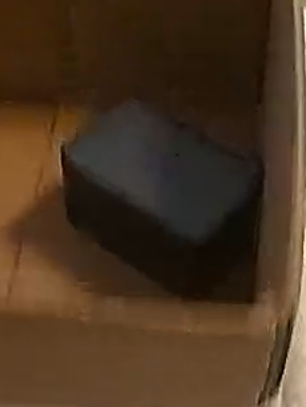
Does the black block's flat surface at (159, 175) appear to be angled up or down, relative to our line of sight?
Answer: up
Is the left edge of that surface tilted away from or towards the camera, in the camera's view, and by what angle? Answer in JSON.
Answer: {"direction": "none", "degrees": 0}
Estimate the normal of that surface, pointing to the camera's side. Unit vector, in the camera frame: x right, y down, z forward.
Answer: [0.00, -0.61, -0.79]
